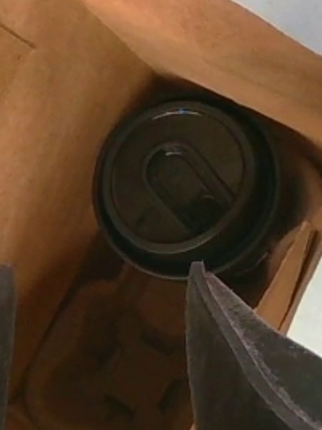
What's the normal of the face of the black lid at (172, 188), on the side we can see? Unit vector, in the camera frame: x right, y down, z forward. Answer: (-0.19, 0.12, -0.97)
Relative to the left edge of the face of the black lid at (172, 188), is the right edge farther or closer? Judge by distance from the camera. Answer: Closer
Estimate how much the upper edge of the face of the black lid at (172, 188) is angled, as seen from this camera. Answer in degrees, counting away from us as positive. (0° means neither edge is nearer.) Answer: -5
